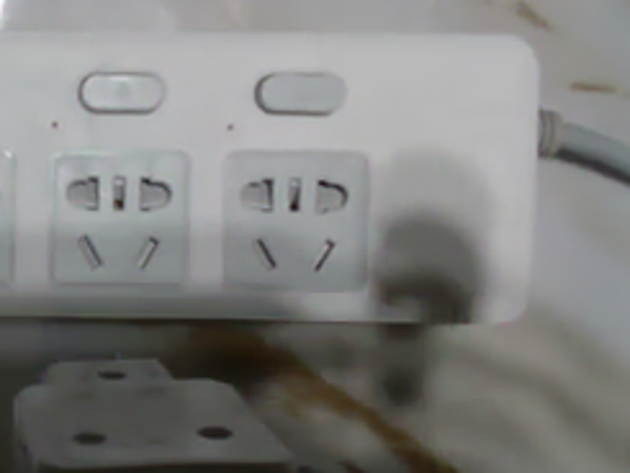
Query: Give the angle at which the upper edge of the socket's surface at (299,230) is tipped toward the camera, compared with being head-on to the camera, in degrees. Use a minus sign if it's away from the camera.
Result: 5
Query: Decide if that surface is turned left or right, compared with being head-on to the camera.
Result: right
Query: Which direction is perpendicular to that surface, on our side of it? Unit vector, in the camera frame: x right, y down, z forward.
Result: (0.29, 0.08, -0.95)
